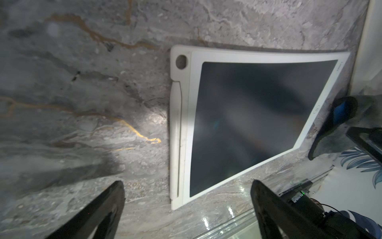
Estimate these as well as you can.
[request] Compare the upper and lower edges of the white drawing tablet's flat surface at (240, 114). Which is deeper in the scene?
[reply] Lower.
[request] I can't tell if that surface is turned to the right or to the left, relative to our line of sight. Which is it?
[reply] Right.
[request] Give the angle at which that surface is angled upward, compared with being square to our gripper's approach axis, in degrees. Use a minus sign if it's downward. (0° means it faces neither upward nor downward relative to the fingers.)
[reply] -3
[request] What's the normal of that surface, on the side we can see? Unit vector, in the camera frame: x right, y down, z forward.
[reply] x=0.44, y=0.48, z=-0.76
